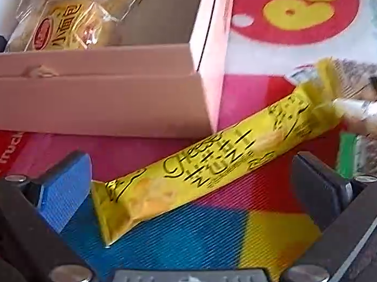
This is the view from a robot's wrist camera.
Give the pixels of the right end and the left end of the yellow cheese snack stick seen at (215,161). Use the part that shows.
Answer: (334,96) and (92,220)
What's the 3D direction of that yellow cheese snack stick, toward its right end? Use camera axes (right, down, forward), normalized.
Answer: [0.89, -0.44, 0.16]
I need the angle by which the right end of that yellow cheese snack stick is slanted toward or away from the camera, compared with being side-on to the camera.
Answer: Away from the camera by 12°.
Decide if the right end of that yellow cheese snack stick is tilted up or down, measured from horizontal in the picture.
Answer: Up.
